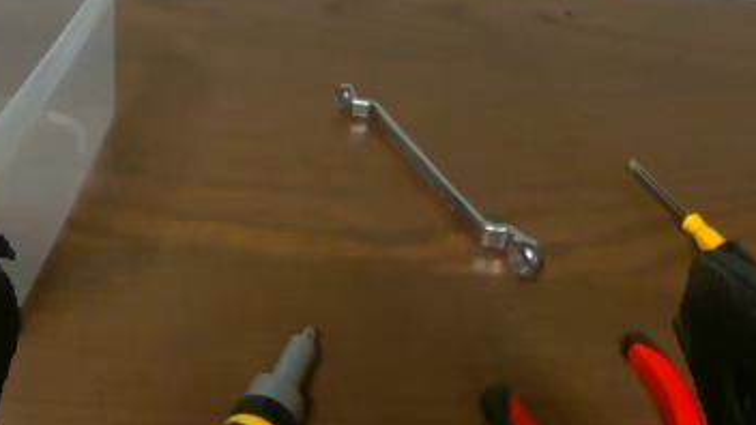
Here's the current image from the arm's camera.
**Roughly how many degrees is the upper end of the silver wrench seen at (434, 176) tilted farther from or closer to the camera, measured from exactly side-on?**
35 degrees farther

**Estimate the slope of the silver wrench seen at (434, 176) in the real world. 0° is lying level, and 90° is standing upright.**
0 degrees

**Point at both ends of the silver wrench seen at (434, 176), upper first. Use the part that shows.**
(342, 82) and (534, 278)

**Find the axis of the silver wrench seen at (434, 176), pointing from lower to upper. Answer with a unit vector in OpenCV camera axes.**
(-0.53, -0.62, 0.57)

